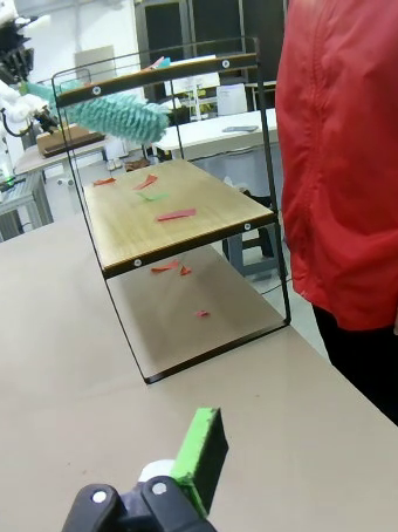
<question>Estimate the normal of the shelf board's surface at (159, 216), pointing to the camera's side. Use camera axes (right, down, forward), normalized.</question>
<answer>x=-0.21, y=-0.87, z=-0.45</answer>
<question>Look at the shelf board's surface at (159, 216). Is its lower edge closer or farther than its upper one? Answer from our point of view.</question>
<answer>closer</answer>
